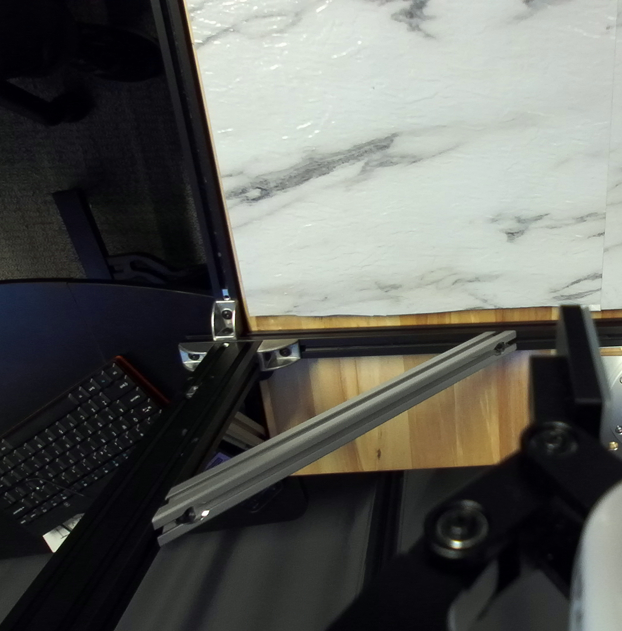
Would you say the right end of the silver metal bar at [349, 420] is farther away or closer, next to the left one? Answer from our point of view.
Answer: Farther away.
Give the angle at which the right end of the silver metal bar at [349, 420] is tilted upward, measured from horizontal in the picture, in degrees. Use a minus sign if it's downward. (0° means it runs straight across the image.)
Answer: 28
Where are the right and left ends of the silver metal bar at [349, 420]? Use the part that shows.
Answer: [514, 332] and [151, 527]
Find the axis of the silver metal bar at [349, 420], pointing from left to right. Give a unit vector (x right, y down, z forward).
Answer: (0.85, -0.34, 0.41)
